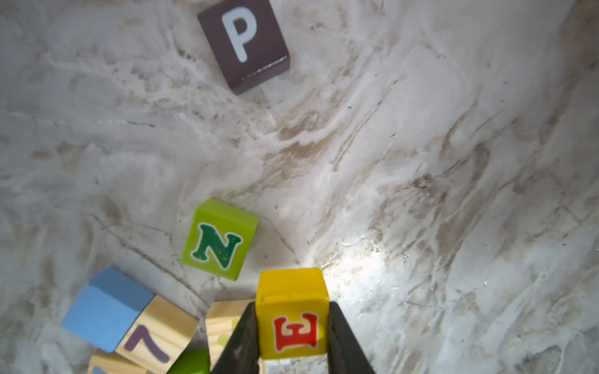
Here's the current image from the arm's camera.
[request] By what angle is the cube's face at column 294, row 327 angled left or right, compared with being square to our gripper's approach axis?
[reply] Right by 5 degrees
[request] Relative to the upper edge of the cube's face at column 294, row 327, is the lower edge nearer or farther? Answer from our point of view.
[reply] Farther
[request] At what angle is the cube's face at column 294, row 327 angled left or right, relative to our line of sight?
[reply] Right by 6 degrees
